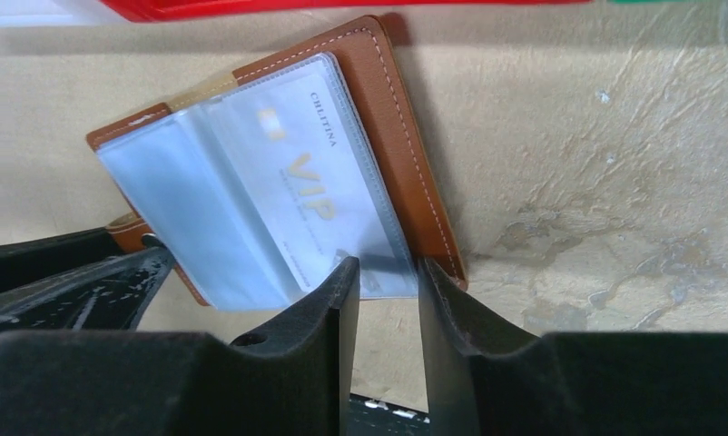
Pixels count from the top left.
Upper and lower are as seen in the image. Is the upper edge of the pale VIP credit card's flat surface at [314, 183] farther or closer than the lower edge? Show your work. Normal (right, down, forward): (-0.34, 0.48, -0.81)
Result: Closer.
